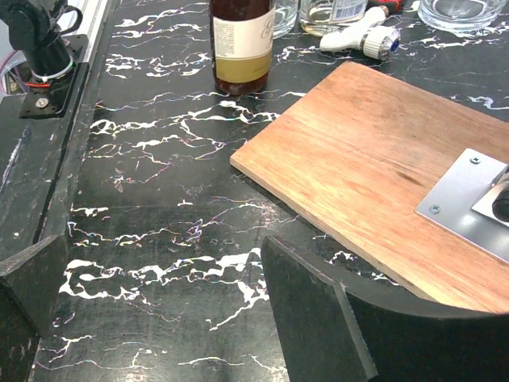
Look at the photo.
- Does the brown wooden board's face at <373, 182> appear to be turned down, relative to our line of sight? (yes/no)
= no
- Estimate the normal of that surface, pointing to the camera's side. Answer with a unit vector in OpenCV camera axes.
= [0.04, -0.57, -0.82]
